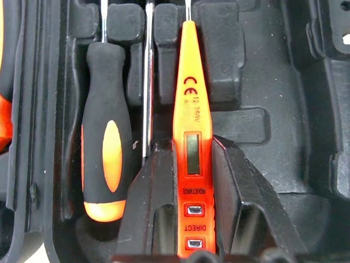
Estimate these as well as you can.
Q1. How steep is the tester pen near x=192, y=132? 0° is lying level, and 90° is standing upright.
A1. 1 degree

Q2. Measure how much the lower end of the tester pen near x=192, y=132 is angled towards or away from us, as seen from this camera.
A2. 9 degrees towards us

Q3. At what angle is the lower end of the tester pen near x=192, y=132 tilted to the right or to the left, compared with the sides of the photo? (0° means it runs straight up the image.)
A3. 2 degrees to the right

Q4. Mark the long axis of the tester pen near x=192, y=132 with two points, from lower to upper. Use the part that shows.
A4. x=196, y=258 and x=187, y=6

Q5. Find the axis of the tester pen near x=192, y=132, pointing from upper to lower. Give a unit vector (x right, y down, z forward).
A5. x=0.03, y=0.99, z=-0.12

